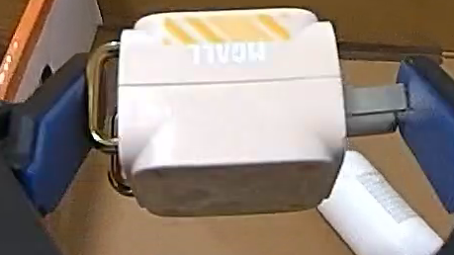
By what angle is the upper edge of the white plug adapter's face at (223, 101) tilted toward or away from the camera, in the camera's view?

23 degrees away

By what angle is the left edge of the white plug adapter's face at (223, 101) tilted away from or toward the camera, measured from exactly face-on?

4 degrees away

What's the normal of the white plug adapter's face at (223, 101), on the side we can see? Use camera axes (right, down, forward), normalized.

[-0.07, -0.35, -0.93]

